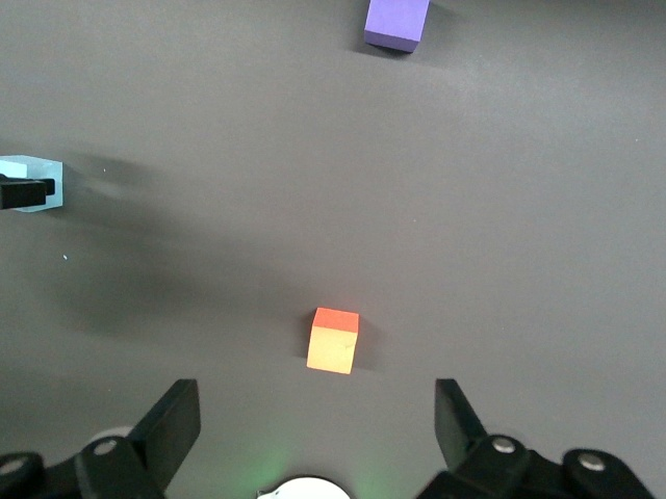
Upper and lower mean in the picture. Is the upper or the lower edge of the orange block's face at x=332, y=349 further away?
The lower edge.
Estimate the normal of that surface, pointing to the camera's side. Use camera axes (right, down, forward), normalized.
x=-0.05, y=0.25, z=-0.97
